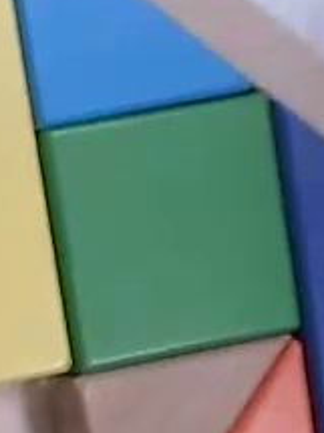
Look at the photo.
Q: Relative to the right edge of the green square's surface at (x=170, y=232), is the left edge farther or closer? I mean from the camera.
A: Closer
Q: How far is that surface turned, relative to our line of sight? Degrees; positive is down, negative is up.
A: -7
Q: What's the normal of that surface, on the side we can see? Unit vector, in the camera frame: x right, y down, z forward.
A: x=0.51, y=-0.12, z=-0.85
